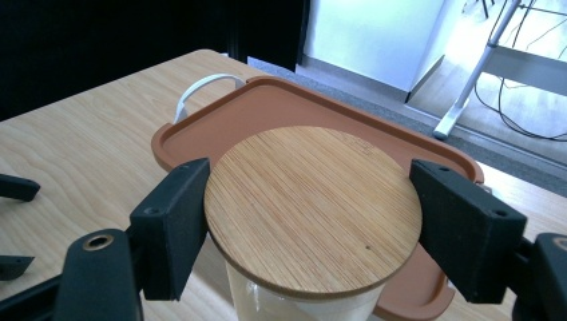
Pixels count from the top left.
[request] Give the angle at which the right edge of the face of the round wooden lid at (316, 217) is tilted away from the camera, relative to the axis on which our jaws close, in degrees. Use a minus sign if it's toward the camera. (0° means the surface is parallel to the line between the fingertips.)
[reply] 0
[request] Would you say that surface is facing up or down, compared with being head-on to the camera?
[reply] up
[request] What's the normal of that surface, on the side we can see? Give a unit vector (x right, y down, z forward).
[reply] [0.01, -0.74, -0.68]
